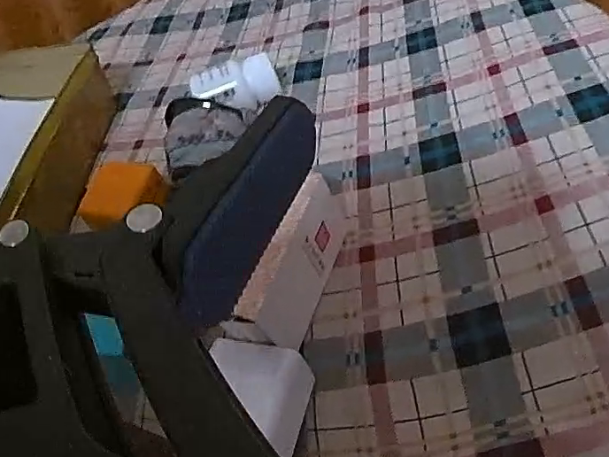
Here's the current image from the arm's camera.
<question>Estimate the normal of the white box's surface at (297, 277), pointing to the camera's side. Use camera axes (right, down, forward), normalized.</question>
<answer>[0.85, 0.10, -0.51]</answer>
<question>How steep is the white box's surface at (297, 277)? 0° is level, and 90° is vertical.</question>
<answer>87 degrees.</answer>
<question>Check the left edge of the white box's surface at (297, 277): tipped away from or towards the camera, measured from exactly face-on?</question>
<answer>Towards.</answer>
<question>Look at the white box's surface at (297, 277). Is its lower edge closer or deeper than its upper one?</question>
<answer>Deeper.</answer>
